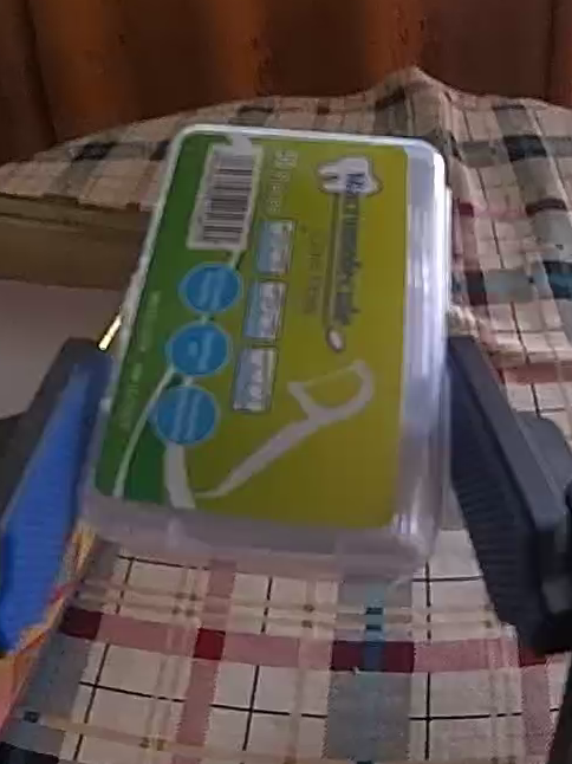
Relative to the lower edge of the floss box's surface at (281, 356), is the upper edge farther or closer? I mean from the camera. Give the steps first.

Normal (right, down, forward): (-0.03, -0.39, -0.92)
Result: farther

